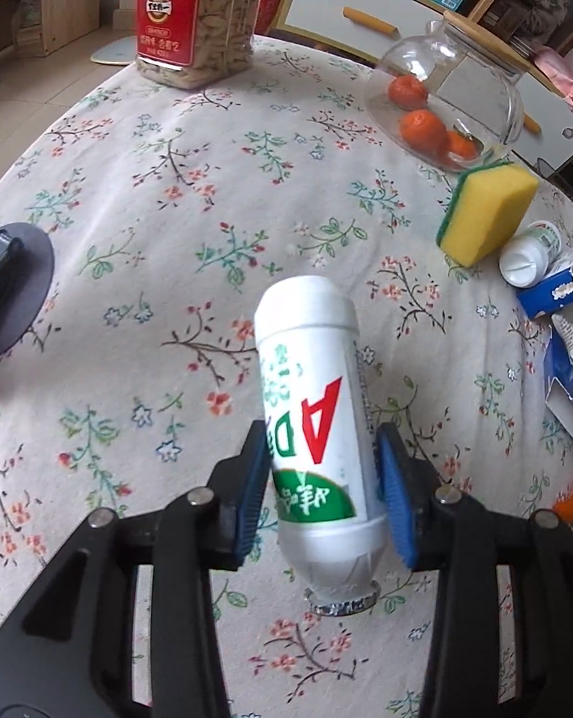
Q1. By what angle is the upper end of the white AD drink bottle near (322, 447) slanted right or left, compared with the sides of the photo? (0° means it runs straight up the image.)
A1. 7° left

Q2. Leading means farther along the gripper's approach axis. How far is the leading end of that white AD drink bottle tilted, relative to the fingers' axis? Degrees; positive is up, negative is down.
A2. 55

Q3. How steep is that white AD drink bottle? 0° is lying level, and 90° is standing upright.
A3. 2°

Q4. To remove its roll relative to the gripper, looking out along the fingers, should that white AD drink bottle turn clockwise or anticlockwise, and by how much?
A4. turn it 9° clockwise

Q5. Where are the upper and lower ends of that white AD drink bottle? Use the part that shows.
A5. (301, 276) and (345, 614)

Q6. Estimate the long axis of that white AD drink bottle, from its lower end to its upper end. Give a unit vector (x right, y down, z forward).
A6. x=-0.09, y=-0.95, z=0.31

